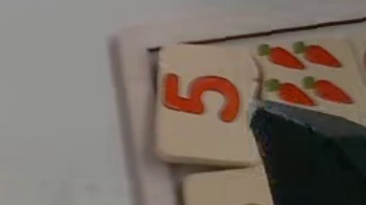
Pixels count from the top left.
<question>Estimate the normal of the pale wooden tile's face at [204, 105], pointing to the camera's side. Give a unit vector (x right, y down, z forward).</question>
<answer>(0.06, -0.37, -0.93)</answer>
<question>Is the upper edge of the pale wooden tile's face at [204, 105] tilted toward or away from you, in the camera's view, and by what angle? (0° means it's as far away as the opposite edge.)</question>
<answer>22 deg away</answer>
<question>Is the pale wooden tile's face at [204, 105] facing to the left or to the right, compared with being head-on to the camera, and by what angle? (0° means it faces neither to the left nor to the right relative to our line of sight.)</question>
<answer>6 deg right</answer>
